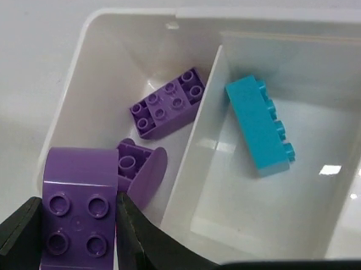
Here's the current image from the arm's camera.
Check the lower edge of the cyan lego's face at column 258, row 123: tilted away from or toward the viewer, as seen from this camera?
toward the viewer
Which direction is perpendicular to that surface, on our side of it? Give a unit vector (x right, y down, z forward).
[-0.25, -0.25, -0.93]
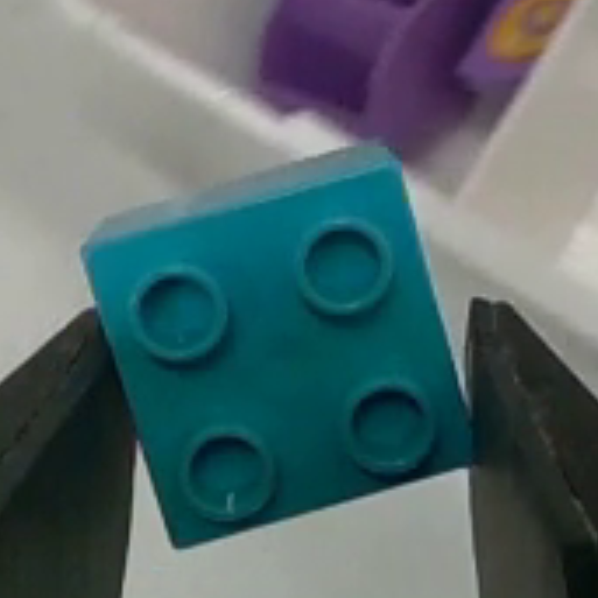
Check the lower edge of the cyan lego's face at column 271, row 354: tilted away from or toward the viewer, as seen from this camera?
away from the viewer
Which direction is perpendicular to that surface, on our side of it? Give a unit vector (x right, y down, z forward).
[0.04, 0.16, -0.99]
